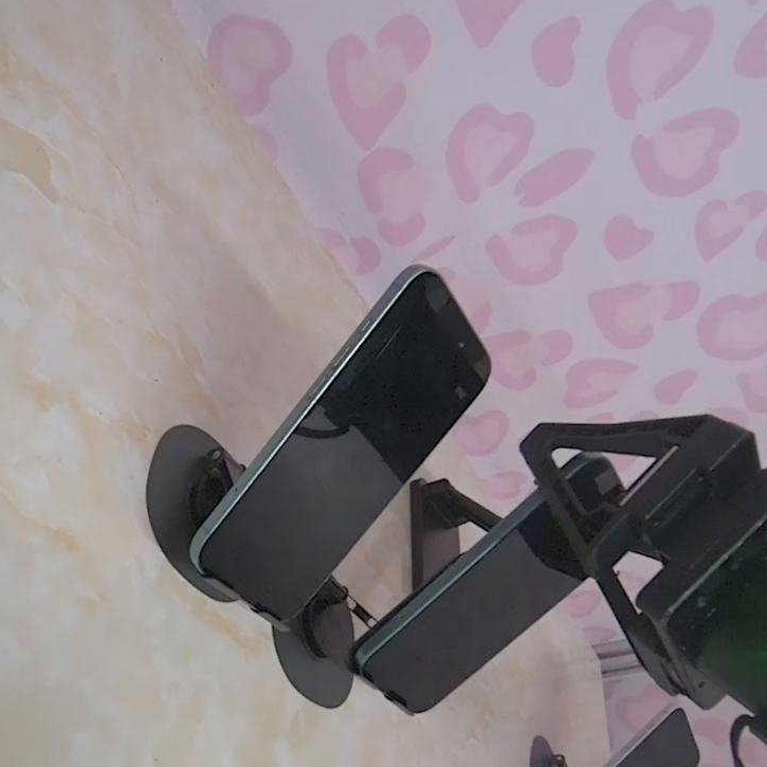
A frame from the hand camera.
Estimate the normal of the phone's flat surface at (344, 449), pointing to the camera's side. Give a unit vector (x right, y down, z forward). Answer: [0.59, 0.33, -0.74]
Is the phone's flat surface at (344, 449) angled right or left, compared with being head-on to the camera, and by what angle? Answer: Right by 37°.
